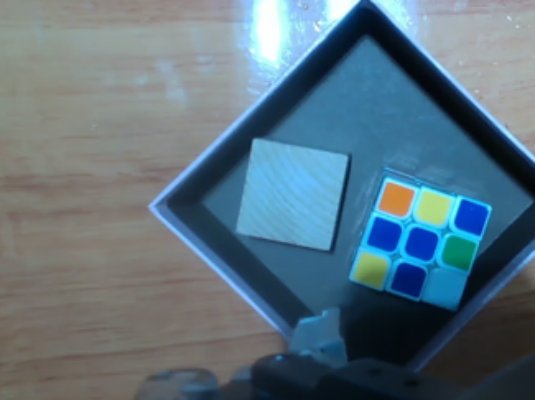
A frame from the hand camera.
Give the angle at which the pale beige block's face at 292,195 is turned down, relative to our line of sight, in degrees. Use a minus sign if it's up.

5

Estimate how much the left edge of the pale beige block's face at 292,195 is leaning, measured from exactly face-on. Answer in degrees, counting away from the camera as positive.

4

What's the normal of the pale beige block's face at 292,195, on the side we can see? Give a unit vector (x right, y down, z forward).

(-0.11, 0.09, -0.99)

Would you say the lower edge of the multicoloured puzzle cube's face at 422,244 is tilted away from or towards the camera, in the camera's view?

away from the camera

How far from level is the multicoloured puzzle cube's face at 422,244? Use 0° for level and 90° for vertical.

1 degree

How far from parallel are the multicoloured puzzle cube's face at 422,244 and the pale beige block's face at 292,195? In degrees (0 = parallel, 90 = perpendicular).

1 degree

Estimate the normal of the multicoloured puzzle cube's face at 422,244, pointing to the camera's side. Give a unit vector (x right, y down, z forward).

(-0.13, 0.10, -0.99)

